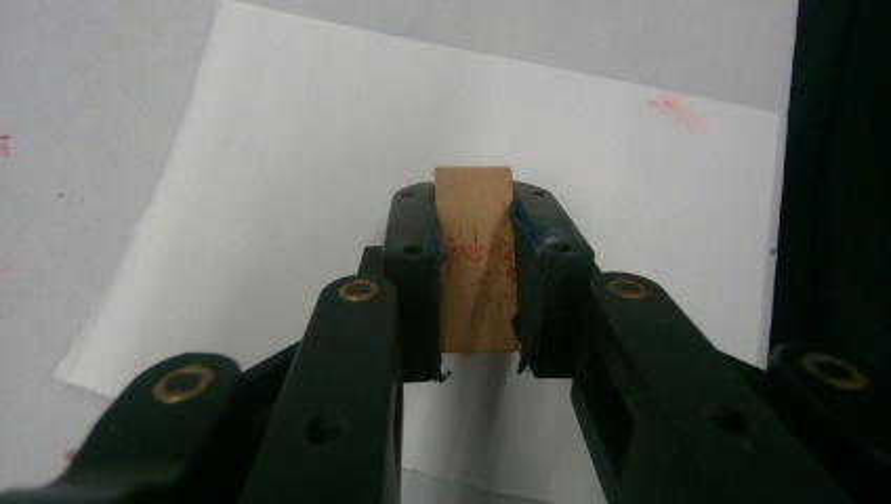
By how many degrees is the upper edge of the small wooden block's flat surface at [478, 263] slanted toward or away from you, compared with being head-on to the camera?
5 deg away
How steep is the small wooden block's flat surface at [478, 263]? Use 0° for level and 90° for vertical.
3 deg
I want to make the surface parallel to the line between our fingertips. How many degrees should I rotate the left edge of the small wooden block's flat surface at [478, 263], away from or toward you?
turn it 1 deg toward me
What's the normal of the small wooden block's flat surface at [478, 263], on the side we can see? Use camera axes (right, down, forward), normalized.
x=-0.01, y=-0.11, z=-0.99
